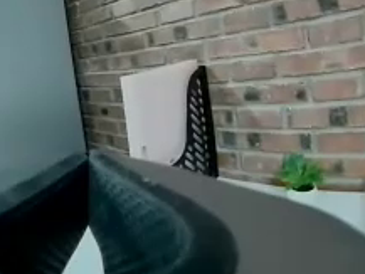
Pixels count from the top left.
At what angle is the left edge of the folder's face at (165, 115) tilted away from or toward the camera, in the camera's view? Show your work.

Normal (right, down, forward): (0.69, 0.10, -0.72)
Result: Toward by 40 degrees.

